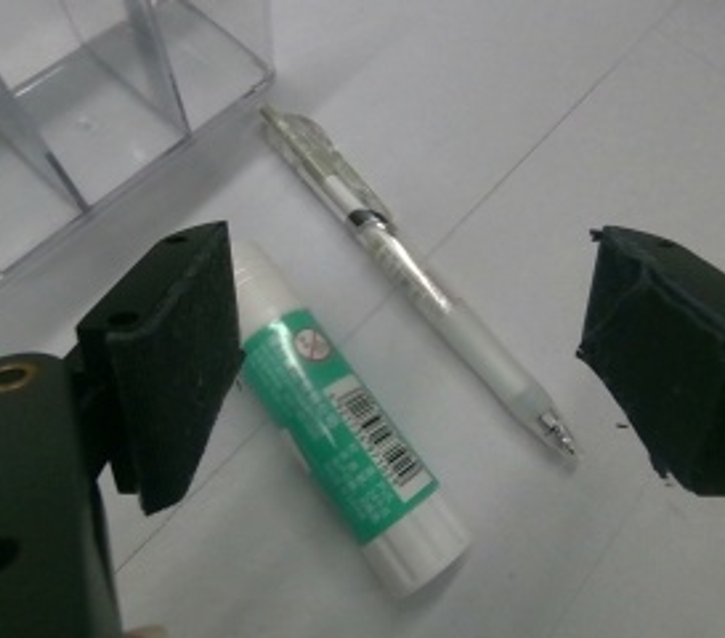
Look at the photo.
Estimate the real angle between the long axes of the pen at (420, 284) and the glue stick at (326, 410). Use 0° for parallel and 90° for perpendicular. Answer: 6°
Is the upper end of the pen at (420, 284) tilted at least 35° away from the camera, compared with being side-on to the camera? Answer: no
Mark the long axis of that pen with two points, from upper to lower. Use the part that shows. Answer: (265, 109) and (576, 460)
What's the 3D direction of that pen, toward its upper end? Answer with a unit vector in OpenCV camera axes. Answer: [-0.62, -0.74, 0.25]
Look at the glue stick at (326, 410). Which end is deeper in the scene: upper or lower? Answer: upper
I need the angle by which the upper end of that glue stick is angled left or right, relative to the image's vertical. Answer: 32° left
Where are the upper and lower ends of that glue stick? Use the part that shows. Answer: (225, 248) and (433, 579)
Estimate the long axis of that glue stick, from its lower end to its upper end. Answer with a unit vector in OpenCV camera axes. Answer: [-0.54, -0.80, 0.27]
